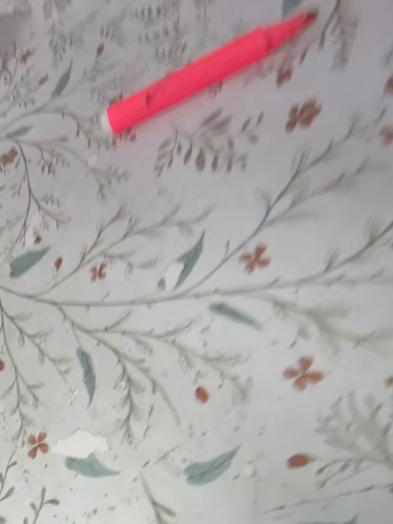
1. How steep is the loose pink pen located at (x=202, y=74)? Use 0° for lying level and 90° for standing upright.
2°.
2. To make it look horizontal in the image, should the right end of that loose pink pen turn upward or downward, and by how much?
Turn it 28° down.
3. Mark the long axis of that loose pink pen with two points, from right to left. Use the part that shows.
(x=315, y=13) and (x=108, y=125)
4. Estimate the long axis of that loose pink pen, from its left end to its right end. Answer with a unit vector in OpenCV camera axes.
[0.95, -0.29, -0.10]
